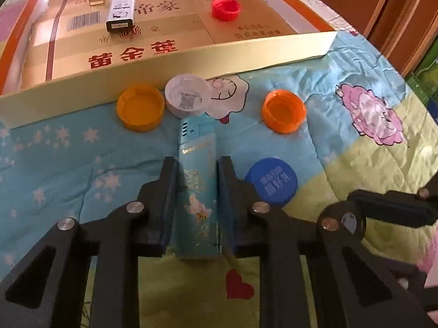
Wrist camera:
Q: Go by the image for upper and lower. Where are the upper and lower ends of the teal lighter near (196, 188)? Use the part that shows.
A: (197, 115) and (196, 260)
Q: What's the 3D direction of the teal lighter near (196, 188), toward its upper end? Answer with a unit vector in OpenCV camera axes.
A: x=-0.03, y=-0.93, z=0.36
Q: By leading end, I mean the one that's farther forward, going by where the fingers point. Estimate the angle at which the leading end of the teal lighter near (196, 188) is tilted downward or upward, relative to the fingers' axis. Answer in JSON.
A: {"direction": "up", "degrees": 39}
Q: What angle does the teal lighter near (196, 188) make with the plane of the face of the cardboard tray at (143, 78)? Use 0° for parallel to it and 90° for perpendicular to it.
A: 69°
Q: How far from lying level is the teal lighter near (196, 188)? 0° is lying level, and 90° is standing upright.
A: 3°
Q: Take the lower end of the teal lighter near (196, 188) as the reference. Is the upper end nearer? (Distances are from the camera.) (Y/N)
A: N
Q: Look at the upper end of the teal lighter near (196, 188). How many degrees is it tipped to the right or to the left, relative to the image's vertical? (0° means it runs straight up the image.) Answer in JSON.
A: {"direction": "right", "degrees": 1}
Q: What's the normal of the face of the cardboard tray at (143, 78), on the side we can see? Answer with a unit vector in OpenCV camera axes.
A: x=0.39, y=0.87, z=-0.29
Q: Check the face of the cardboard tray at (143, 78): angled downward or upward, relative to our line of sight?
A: Down
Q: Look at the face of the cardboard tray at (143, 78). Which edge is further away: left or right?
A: Right
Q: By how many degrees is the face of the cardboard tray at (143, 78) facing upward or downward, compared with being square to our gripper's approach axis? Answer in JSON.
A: {"direction": "down", "degrees": 39}
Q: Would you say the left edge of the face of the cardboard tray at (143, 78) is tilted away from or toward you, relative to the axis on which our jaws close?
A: Toward
